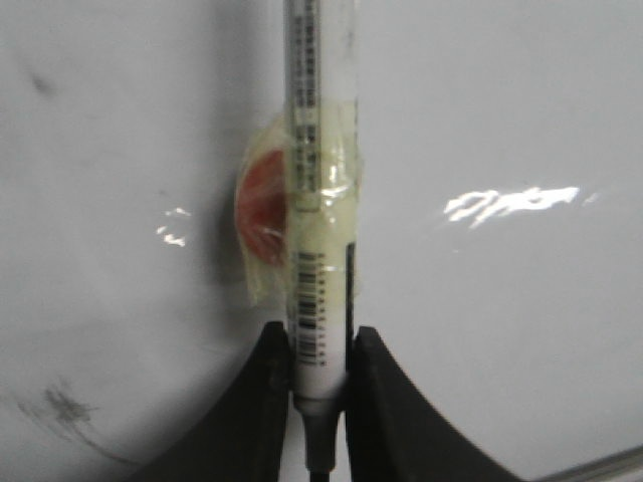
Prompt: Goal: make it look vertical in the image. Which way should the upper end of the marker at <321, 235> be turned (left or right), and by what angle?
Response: turn it left by 1 deg

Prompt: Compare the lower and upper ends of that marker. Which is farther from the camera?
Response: the lower end

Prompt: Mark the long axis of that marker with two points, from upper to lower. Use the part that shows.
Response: <327, 0> and <316, 479>

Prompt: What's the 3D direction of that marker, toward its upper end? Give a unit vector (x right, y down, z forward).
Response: x=0.02, y=-0.98, z=-0.17

